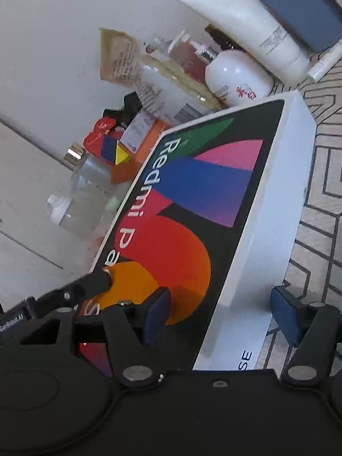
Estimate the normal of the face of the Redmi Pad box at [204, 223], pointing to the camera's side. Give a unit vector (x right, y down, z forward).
(-0.69, -0.48, -0.55)
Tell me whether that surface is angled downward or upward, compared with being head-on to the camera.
up
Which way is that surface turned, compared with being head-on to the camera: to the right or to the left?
left
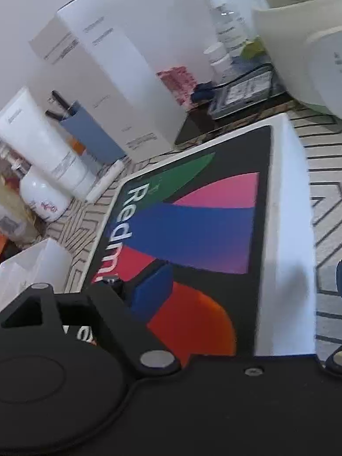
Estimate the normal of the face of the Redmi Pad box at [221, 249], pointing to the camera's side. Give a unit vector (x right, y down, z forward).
(-0.63, -0.55, -0.55)
